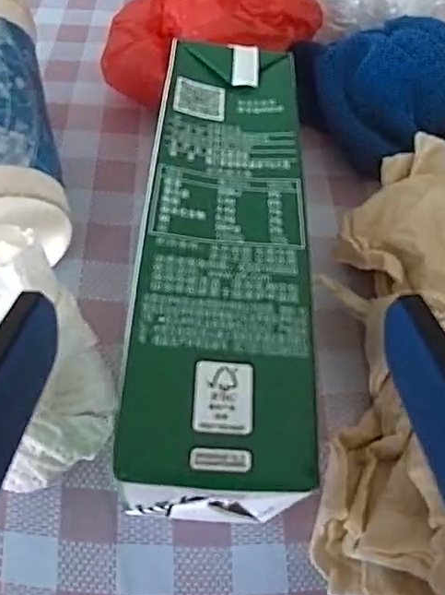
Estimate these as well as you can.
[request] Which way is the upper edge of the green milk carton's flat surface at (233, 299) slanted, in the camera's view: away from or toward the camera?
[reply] away from the camera
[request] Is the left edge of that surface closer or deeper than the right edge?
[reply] closer
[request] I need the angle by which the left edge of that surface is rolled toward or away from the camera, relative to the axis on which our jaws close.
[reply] 6 degrees toward the camera
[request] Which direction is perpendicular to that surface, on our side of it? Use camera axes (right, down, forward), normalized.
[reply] (0.14, -0.51, -0.85)
